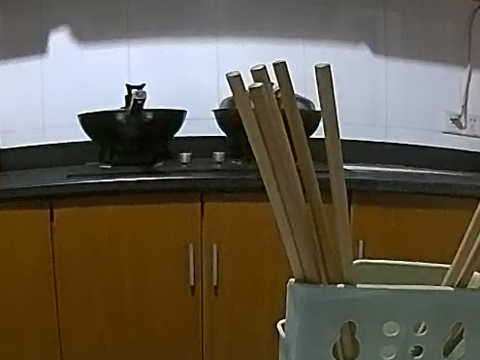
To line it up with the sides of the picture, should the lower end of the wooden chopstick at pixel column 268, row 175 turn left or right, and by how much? Turn it 18° left.
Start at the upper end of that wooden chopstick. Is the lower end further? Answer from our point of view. Yes.
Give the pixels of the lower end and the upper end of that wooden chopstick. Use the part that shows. column 301, row 281 and column 233, row 72
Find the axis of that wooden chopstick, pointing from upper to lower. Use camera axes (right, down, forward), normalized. (0.30, 0.86, 0.41)
